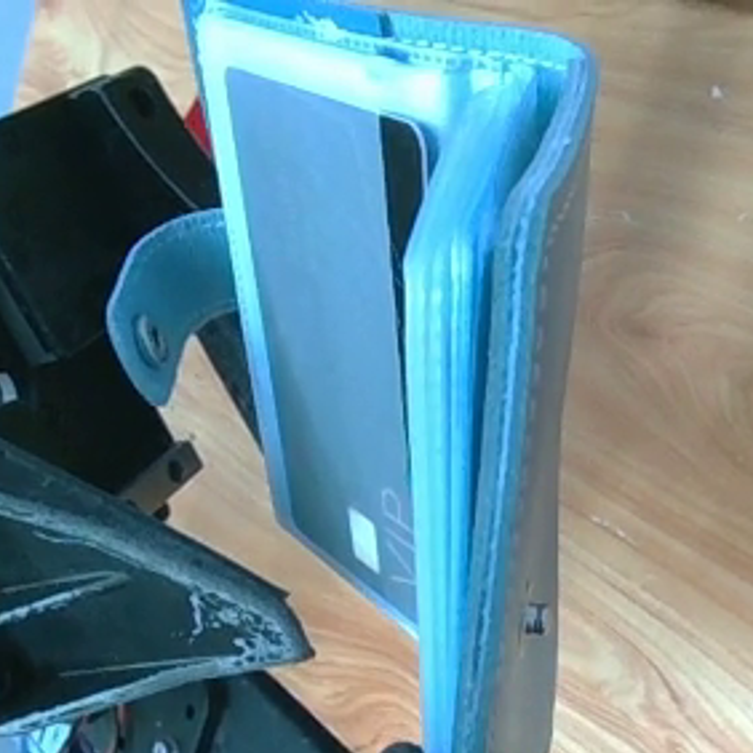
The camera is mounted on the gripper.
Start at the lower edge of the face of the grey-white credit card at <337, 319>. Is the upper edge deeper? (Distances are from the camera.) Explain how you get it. Normal (right, down, forward): (-0.80, 0.30, -0.52)
Result: no
